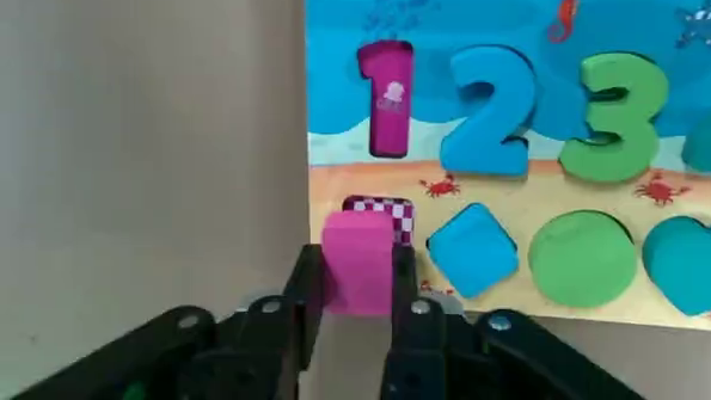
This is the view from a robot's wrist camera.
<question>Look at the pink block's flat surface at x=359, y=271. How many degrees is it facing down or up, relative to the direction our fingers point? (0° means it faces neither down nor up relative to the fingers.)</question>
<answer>Down by 1 deg</answer>
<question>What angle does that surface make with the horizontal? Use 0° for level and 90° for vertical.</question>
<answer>14 deg</answer>
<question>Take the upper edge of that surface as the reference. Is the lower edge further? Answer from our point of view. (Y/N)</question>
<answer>Y</answer>
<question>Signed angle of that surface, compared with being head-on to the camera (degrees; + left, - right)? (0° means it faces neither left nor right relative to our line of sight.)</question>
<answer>3</answer>
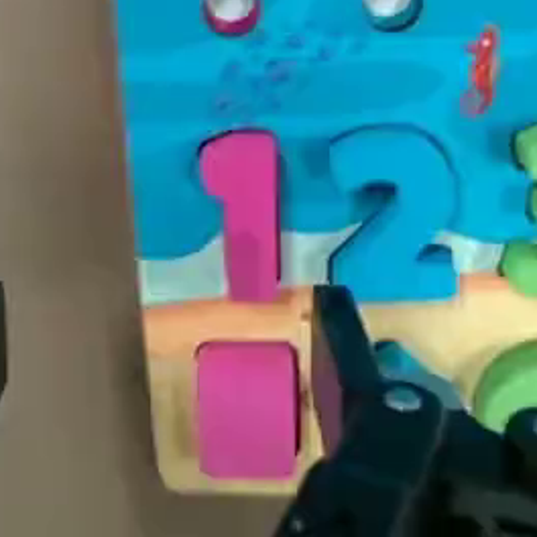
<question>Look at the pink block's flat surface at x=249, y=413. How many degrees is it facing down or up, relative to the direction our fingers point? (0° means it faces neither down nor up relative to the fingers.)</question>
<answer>Down by 7 deg</answer>
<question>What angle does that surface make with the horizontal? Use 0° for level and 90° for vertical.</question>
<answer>2 deg</answer>
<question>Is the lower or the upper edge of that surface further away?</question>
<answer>Lower</answer>
